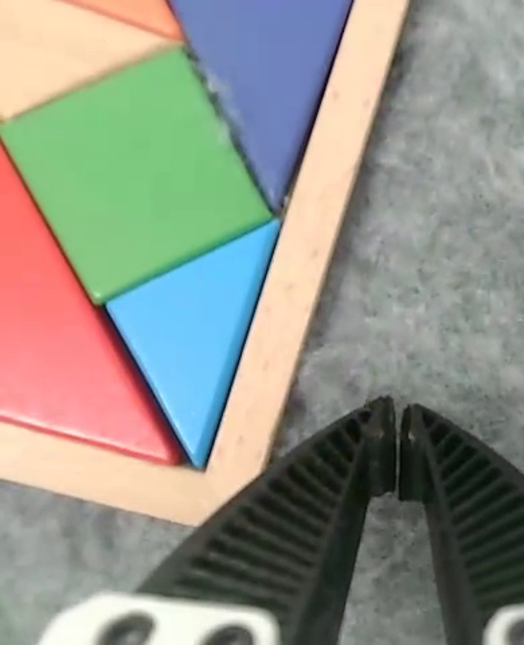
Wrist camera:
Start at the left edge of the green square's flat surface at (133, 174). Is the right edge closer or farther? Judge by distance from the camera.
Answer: closer
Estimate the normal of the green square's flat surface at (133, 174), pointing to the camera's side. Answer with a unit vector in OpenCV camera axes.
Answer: x=-0.12, y=-0.02, z=-0.99
